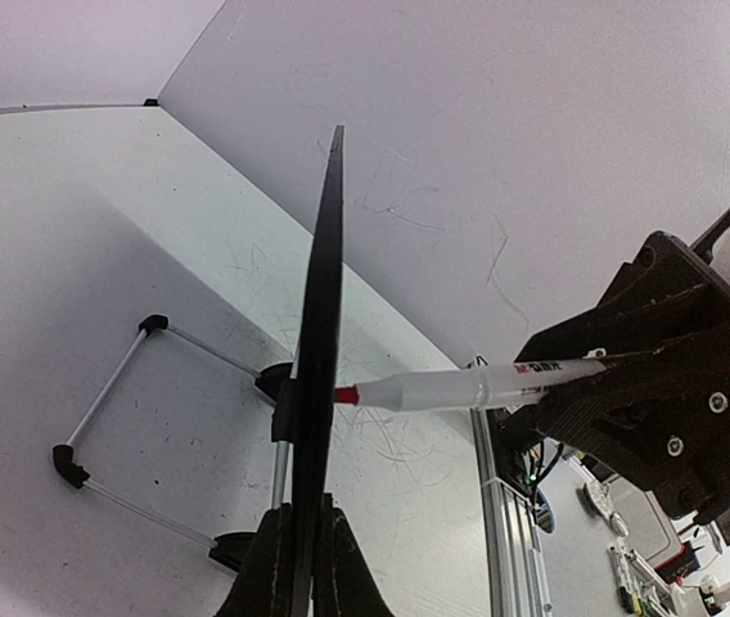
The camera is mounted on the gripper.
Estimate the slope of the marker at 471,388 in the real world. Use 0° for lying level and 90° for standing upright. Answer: 31°
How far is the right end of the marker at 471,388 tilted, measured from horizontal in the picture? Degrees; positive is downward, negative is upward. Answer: -6
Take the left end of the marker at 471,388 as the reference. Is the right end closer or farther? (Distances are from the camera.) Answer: farther
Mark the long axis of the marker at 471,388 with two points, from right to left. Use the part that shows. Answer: 606,370 and 336,400
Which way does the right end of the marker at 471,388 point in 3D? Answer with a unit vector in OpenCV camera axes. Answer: [0.94, -0.01, 0.34]
